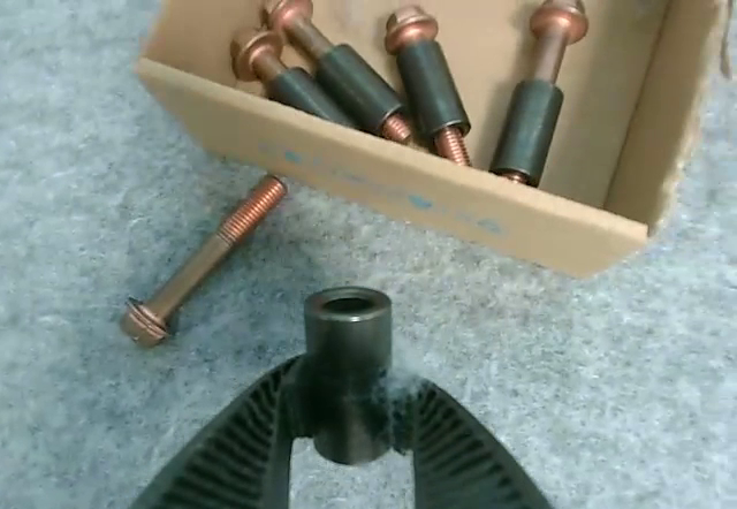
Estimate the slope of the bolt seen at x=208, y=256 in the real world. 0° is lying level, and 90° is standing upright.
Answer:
4 degrees
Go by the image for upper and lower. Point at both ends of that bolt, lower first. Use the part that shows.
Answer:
x=130, y=338 and x=280, y=180
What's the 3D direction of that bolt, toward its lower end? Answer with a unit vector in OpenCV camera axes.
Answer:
(-0.65, 0.74, -0.18)
